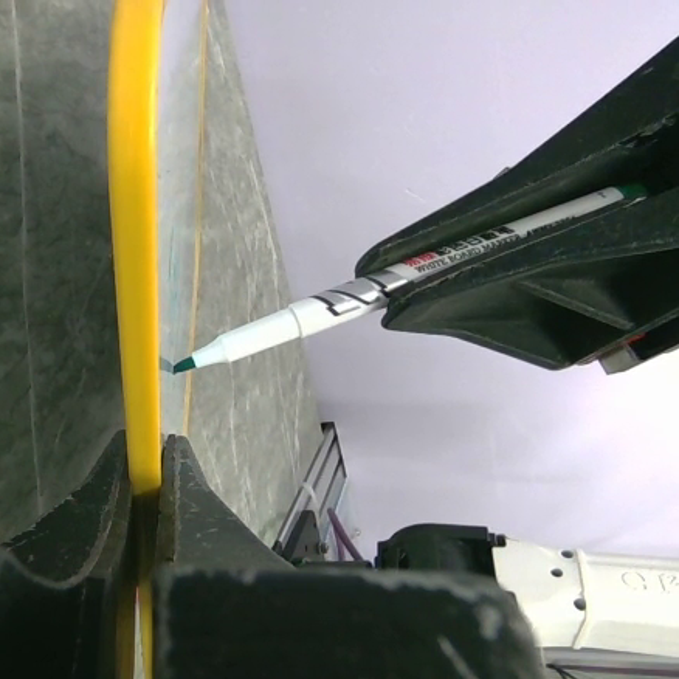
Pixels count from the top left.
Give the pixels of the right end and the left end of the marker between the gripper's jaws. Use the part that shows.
[640, 178] and [174, 372]

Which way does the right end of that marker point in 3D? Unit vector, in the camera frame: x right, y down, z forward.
x=0.90, y=-0.38, z=0.21

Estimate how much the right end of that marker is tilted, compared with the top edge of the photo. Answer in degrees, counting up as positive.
23

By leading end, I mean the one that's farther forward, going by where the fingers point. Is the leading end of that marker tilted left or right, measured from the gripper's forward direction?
right

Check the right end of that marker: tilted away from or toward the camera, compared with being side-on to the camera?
away

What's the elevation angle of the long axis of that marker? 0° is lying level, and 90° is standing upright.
64 degrees

